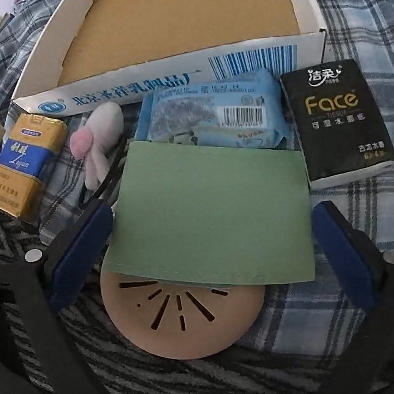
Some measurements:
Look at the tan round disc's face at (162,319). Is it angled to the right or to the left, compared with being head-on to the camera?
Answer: To the left.
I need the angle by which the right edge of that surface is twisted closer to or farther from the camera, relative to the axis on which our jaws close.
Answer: Closer to the camera by 10 degrees.
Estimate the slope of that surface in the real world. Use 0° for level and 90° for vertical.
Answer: 15 degrees.
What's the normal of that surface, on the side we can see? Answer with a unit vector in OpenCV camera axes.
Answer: (-0.22, -0.42, -0.88)
